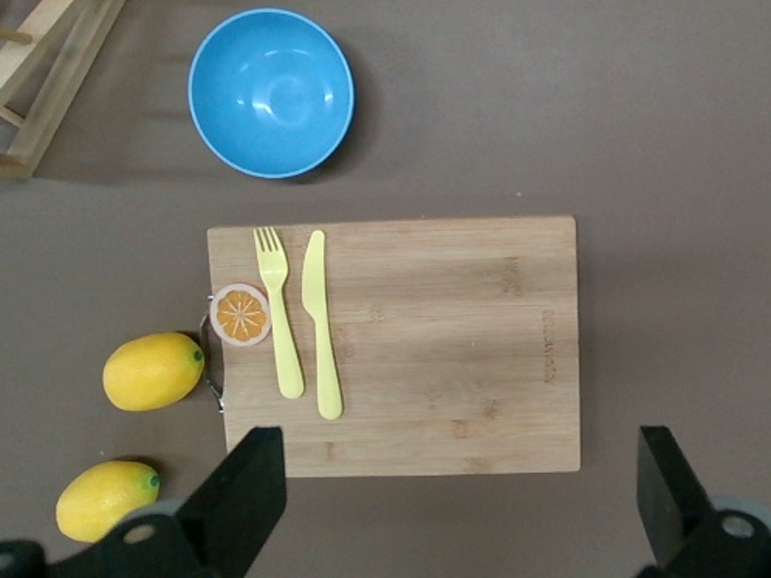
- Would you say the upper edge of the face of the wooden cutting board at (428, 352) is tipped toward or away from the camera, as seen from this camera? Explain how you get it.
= Normal (right, down, forward): [-0.20, 0.22, -0.95]
Result: Toward.
